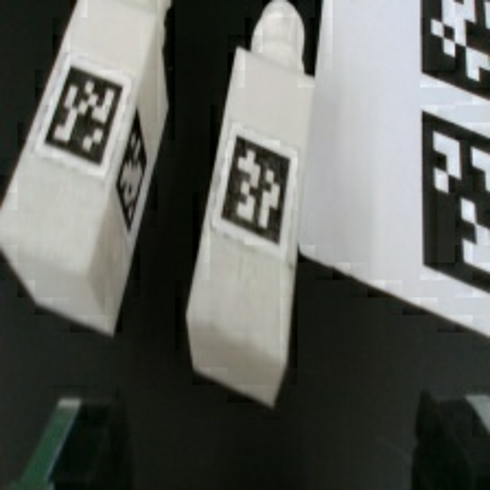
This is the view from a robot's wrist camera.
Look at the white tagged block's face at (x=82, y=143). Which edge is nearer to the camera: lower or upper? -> Lower
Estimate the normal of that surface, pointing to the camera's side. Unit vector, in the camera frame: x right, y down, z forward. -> x=0.07, y=-0.45, z=-0.89
